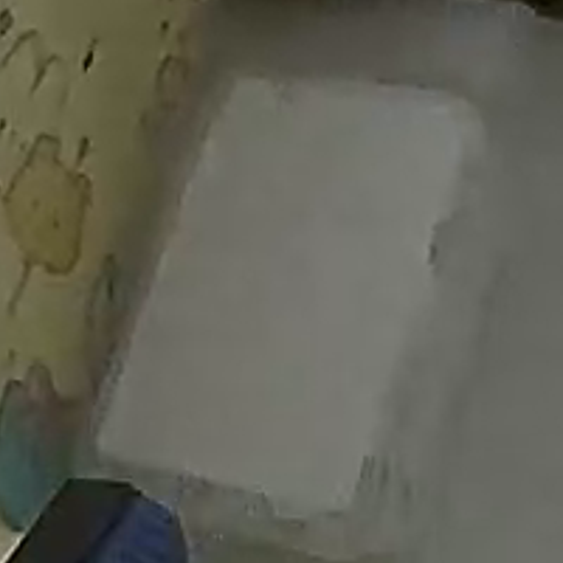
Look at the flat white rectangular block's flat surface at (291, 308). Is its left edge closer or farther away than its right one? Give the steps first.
Normal (right, down, forward): x=-0.36, y=-0.39, z=-0.85
Result: Farther away.
